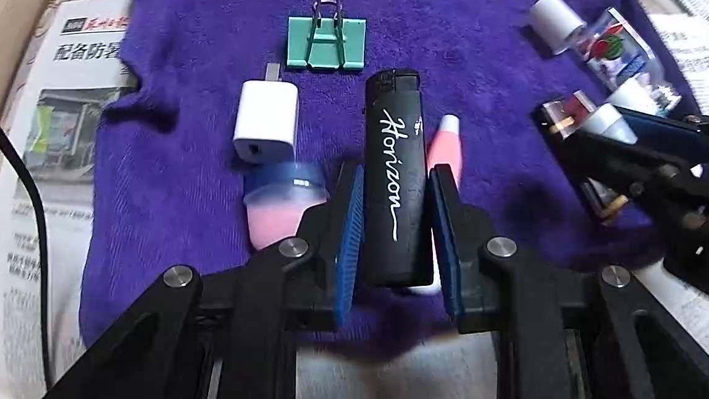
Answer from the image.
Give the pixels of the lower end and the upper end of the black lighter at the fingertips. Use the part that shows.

x=397, y=286 and x=389, y=69

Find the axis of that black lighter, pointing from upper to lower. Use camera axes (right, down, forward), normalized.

x=0.00, y=0.98, z=-0.20

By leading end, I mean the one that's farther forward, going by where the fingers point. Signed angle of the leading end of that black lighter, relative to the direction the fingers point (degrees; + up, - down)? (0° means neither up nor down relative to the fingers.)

45

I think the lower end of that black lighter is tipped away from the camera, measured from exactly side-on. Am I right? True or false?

False.

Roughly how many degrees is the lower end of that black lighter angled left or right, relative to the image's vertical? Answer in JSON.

{"direction": "right", "degrees": 2}

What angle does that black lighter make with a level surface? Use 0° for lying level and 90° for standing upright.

6 deg.

